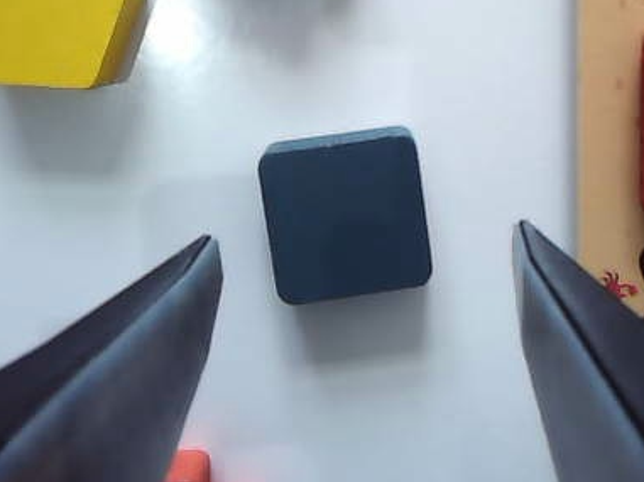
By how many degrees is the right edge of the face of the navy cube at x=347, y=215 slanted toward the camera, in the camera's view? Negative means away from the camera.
1
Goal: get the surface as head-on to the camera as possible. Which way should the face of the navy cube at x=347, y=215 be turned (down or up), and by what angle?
turn it 17 degrees up
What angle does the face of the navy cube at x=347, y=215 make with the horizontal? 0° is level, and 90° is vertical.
3 degrees
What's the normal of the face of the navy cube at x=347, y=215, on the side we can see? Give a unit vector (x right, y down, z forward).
[-0.05, 0.32, -0.94]
